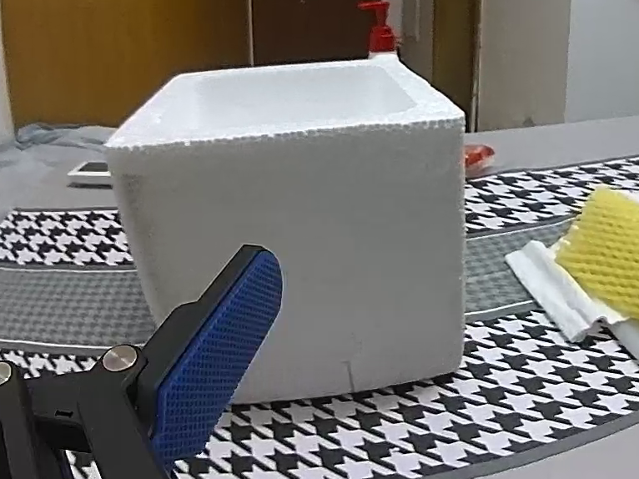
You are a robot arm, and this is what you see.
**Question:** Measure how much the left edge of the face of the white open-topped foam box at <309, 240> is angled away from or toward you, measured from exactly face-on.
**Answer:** 4° toward.

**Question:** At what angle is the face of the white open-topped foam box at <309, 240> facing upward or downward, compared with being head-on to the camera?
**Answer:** 29° down.

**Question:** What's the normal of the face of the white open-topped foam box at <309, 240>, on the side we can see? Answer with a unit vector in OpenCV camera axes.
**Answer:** [0.07, 0.48, -0.88]

